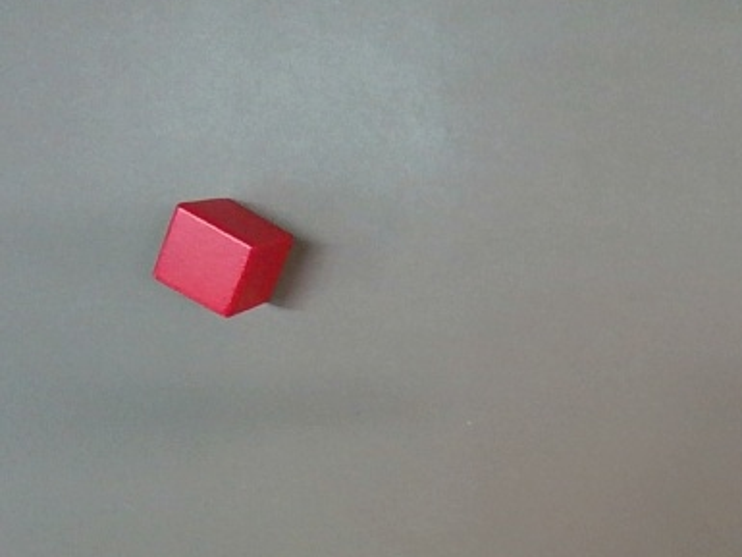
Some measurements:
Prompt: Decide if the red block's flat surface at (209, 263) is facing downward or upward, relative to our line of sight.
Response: Down.

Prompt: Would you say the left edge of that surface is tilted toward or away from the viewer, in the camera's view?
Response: Away.

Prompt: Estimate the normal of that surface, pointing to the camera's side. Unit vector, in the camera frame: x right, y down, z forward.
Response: (-0.35, 0.17, -0.92)

